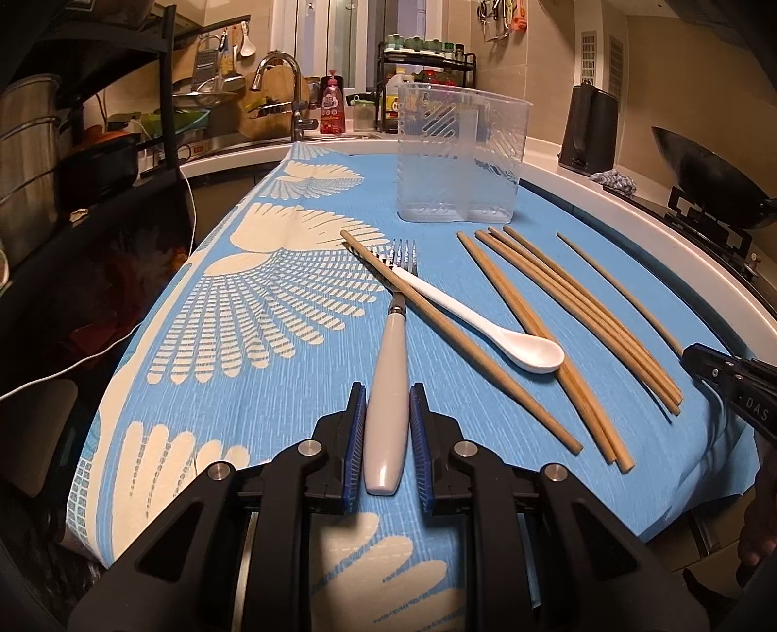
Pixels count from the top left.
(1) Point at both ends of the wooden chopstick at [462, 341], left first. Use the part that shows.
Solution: [339, 232] and [578, 453]
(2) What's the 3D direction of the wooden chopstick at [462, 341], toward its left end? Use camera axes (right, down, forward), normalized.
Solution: x=-0.51, y=-0.55, z=0.66
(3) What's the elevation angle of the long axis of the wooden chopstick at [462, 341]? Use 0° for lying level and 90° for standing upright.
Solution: 0 degrees
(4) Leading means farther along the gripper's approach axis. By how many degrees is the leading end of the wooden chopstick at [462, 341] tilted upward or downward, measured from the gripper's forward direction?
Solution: 24 degrees upward
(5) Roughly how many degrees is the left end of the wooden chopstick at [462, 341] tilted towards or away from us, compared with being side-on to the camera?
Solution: 39 degrees away from us
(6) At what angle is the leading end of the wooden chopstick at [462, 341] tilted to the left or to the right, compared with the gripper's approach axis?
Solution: 33 degrees to the left
